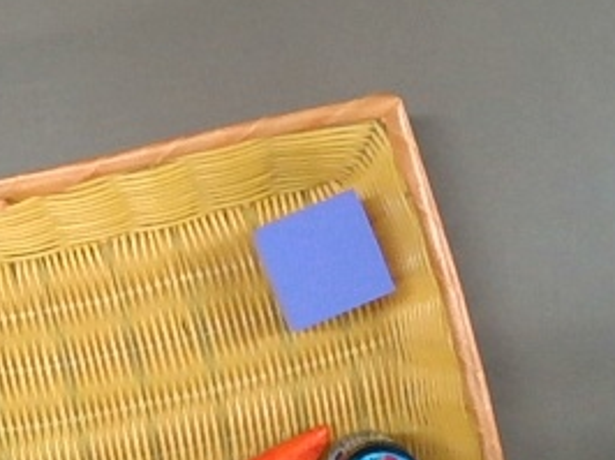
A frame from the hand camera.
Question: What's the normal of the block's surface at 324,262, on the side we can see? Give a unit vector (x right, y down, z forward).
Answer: x=0.05, y=-0.12, z=-0.99

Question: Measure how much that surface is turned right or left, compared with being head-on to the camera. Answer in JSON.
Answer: {"direction": "right", "degrees": 4}

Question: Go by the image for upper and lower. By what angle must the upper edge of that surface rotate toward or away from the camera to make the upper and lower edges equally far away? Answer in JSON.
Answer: {"turn": "toward", "degrees": 5}

